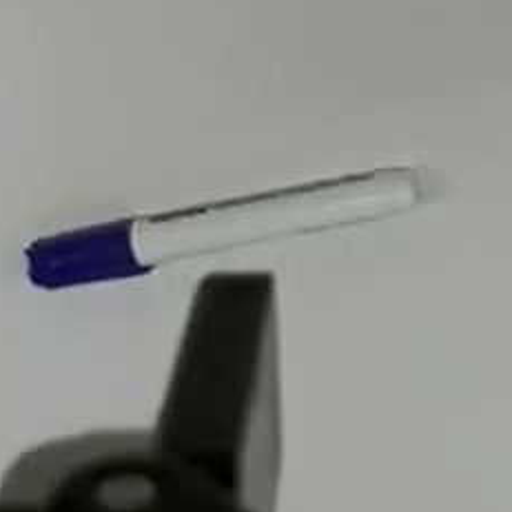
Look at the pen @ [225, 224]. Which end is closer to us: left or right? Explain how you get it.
Ends: left [27, 267]; right [418, 183]
Axis, right to left (right, down, forward): (-0.96, 0.20, 0.17)
Result: The right end

